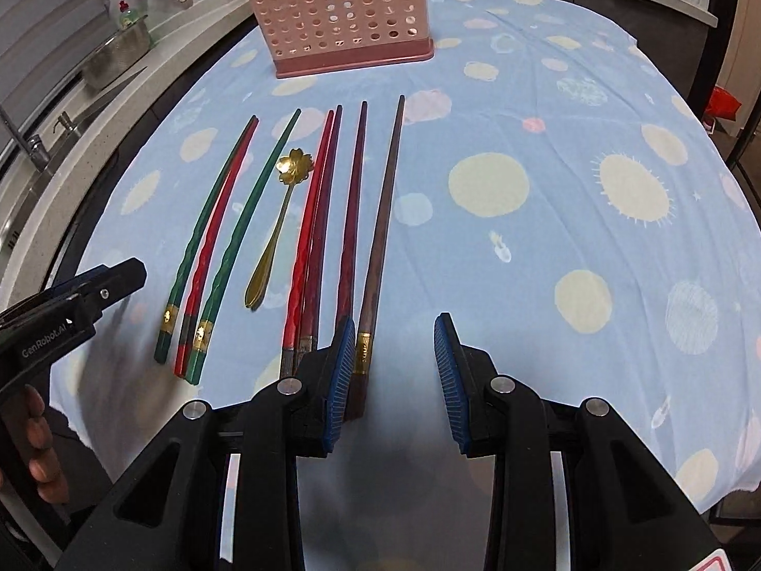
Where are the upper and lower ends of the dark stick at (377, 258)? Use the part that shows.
(402, 95) and (354, 421)
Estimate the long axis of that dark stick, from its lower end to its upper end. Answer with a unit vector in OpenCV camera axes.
x=0.12, y=-0.90, z=0.41
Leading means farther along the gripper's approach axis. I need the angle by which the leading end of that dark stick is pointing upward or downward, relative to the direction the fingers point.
upward by 44°
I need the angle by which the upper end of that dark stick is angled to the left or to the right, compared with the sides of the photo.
to the right by 8°
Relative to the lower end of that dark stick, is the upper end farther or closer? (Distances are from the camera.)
farther
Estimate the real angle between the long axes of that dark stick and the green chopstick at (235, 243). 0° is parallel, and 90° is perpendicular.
1°
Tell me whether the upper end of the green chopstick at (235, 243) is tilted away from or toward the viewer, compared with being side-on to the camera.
away from the viewer
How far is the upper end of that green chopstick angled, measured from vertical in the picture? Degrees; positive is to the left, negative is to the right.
-22
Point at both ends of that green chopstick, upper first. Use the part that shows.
(300, 109) and (191, 383)
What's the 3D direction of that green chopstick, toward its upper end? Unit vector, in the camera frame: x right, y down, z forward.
x=0.14, y=-0.90, z=0.40
